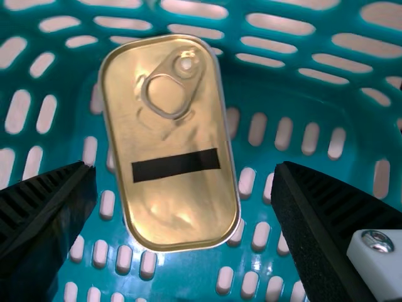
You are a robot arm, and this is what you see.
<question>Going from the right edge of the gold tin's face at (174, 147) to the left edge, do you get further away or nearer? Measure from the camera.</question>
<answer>Further away.</answer>
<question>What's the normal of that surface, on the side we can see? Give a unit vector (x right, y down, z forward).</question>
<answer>x=-0.11, y=0.02, z=-0.99</answer>
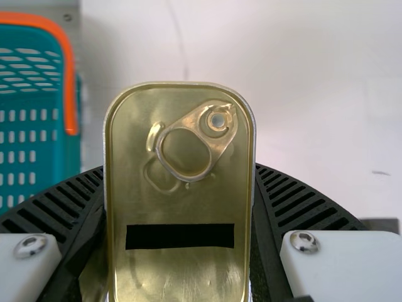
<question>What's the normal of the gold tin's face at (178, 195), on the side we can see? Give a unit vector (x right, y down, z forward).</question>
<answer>x=0.06, y=0.06, z=-1.00</answer>
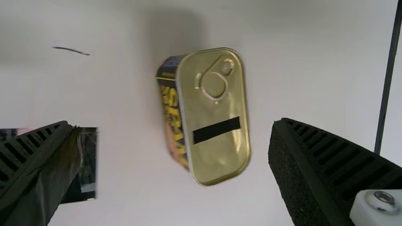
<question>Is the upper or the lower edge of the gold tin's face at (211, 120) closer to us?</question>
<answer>Upper.</answer>
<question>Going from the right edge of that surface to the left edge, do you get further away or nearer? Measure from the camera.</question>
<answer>Nearer.</answer>
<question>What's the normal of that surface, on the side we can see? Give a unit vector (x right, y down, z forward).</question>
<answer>x=0.46, y=0.21, z=-0.86</answer>
